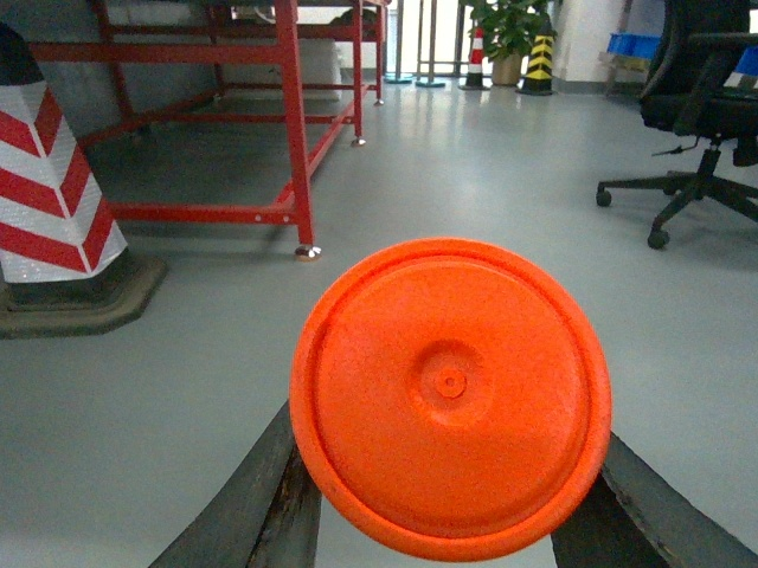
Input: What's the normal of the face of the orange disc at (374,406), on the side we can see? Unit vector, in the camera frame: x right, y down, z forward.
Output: [-0.07, -0.17, -0.98]
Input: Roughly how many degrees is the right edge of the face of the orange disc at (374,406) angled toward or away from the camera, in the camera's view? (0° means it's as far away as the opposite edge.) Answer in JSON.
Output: {"direction": "toward", "degrees": 4}
